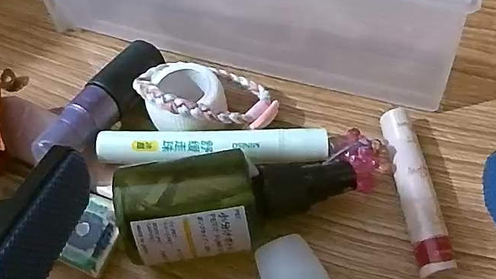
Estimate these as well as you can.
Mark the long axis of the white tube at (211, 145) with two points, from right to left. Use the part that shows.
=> (327, 140) and (95, 144)
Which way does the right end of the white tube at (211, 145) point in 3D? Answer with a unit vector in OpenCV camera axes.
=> x=1.00, y=-0.04, z=-0.01
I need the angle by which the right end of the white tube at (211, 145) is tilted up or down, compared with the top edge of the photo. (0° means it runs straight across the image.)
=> up by 1 degree
